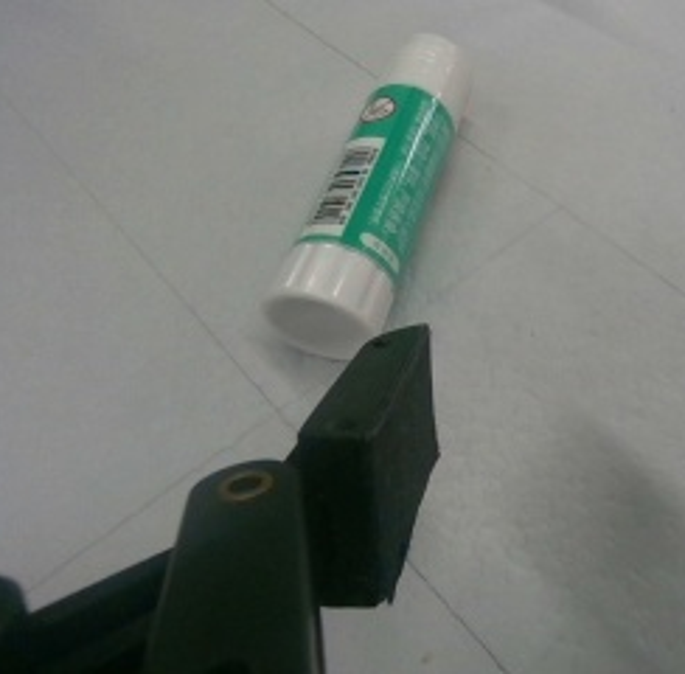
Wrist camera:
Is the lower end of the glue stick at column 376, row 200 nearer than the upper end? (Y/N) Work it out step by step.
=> Ends: lower column 310, row 352; upper column 445, row 40
Axis, upper to lower (right, down, forward): (-0.32, 0.83, -0.46)
Result: Y
